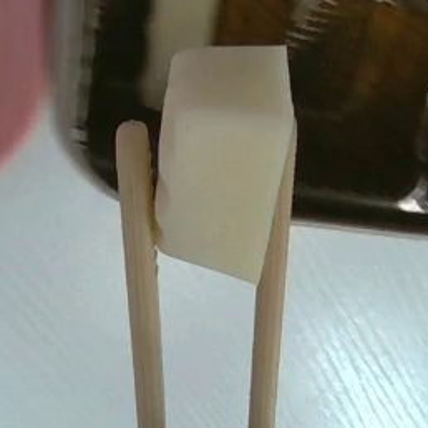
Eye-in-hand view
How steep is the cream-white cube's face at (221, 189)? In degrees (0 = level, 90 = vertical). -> 15 degrees.
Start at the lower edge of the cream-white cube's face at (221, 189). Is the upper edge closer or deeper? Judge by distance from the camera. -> Closer.
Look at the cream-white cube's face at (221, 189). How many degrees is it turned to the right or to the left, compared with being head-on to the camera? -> To the left by 3 degrees.
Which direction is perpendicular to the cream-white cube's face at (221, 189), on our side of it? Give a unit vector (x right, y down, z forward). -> (-0.05, 0.53, -0.84)
